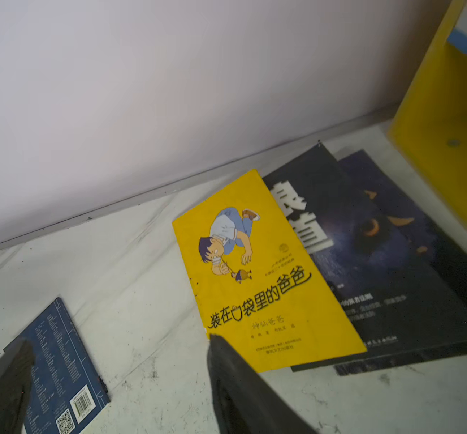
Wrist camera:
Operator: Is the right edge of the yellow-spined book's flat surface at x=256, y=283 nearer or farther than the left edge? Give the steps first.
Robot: Normal (right, down, forward): x=-0.37, y=-0.29, z=-0.88
Result: nearer
